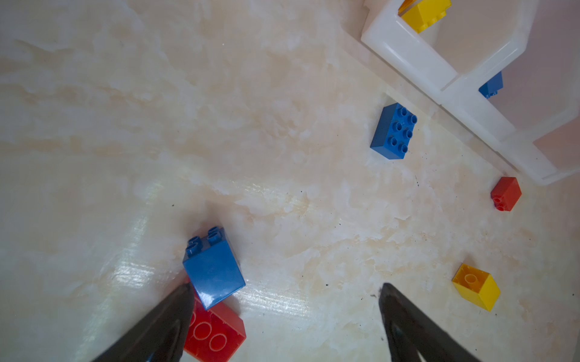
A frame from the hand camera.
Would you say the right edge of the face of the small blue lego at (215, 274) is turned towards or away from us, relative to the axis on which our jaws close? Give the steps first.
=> Normal (right, down, forward): x=0.36, y=0.06, z=-0.93
Line between the fingertips: x=1.00, y=0.00, z=0.03
Result: away from us
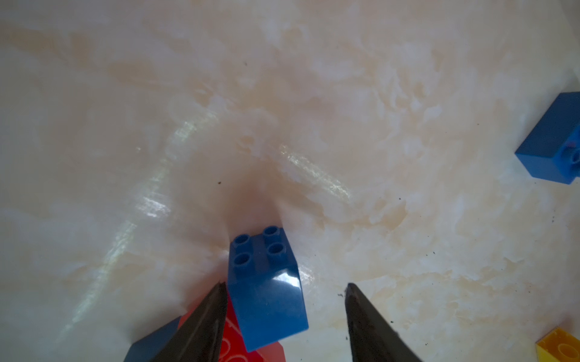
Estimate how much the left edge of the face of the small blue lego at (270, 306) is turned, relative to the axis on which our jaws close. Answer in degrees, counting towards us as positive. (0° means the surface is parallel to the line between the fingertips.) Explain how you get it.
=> Normal (right, down, forward): x=0.22, y=0.25, z=-0.94
Line between the fingertips: x=1.00, y=0.00, z=0.03
Result: 11
